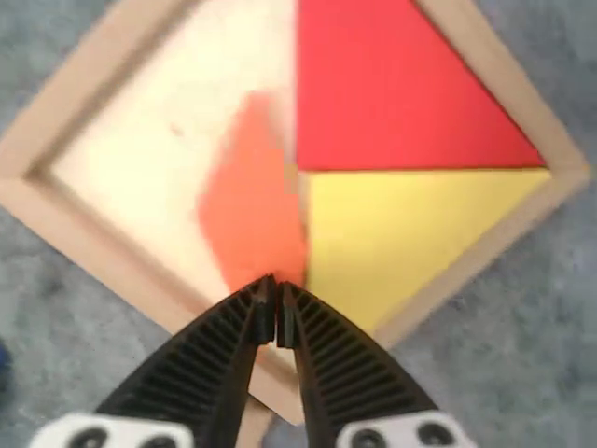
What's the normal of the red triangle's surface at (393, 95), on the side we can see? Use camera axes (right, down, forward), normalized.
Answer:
(0.06, 0.28, -0.96)
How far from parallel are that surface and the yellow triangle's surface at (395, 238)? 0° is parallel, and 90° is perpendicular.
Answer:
2 degrees
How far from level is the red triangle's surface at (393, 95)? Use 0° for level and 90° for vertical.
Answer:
3 degrees
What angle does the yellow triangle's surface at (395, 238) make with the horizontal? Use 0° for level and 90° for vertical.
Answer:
2 degrees
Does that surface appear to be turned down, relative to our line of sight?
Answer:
Yes
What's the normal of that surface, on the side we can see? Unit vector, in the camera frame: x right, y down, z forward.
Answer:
(0.06, 0.32, -0.95)
